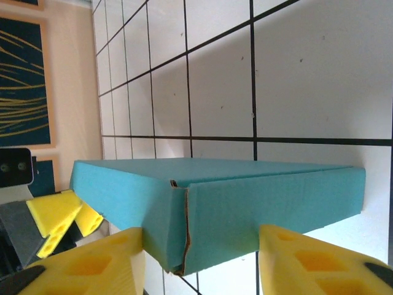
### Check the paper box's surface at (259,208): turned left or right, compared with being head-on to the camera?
Right.

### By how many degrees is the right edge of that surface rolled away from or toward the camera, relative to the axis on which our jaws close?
Away by 34°.

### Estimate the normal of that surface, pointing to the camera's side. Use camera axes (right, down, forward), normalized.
[0.55, 0.04, -0.83]

